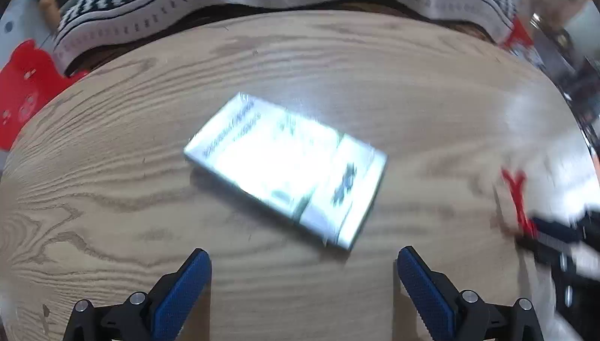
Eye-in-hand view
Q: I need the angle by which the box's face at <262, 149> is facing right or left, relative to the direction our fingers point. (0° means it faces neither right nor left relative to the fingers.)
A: Right by 1°
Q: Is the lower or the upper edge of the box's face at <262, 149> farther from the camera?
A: Upper
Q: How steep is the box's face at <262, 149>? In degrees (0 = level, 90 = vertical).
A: 5°
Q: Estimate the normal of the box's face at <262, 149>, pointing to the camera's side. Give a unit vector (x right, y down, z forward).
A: x=0.03, y=-0.46, z=-0.89
